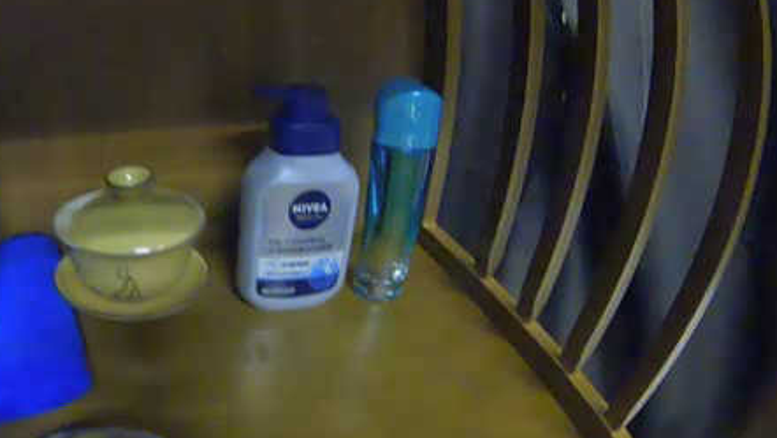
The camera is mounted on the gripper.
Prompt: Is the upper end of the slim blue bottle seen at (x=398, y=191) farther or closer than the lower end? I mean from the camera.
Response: Closer.

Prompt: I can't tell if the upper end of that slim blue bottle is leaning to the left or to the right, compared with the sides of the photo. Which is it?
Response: Right.

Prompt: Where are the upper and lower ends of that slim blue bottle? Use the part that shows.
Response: (x=410, y=79) and (x=374, y=301)

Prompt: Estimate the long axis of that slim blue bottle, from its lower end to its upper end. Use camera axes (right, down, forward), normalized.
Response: x=0.16, y=-0.87, z=-0.47

